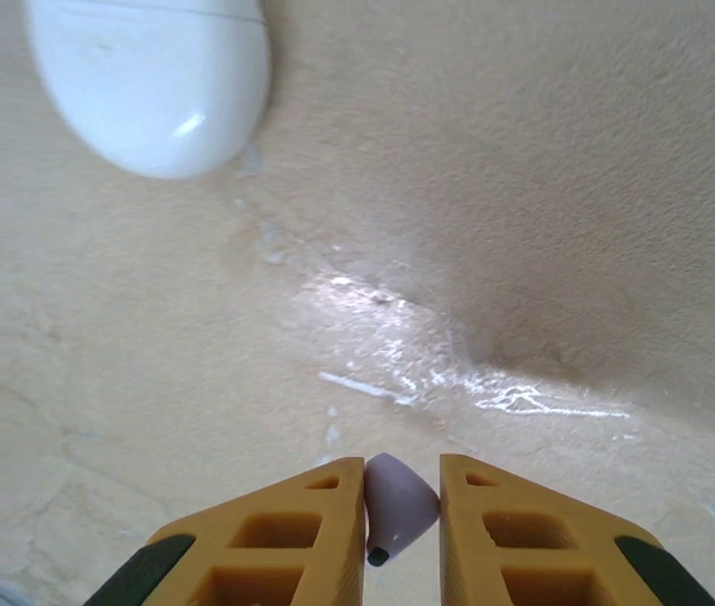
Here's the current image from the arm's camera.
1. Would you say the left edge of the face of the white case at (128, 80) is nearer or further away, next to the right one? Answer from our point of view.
Further away.
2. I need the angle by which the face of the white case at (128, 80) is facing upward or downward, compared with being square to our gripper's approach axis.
Upward by 3 degrees.
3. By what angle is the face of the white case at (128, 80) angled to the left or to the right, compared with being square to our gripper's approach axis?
To the left by 16 degrees.
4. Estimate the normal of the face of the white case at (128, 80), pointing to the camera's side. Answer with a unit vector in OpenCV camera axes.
x=-0.37, y=0.39, z=-0.84
